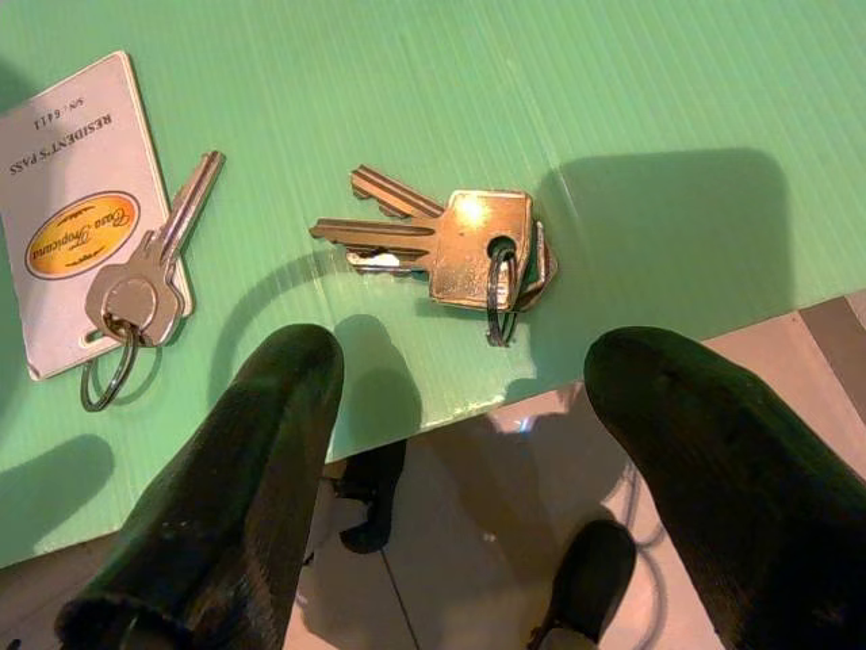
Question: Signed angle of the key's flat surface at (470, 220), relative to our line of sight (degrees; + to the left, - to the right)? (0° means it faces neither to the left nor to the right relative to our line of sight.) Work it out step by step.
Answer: Normal (right, down, forward): [-0.31, -0.26, -0.91]
Result: 16

